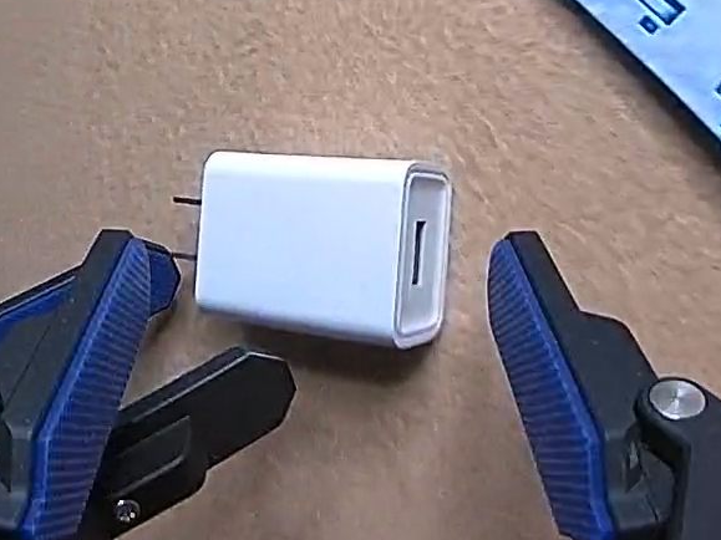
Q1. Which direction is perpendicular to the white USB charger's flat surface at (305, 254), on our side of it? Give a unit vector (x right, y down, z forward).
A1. (-0.48, 0.05, -0.88)

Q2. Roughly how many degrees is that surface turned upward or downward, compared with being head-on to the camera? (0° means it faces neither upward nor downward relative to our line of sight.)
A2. Down by 2 degrees.

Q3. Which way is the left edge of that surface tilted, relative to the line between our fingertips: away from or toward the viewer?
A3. Away.

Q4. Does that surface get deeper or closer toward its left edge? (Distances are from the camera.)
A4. Deeper.

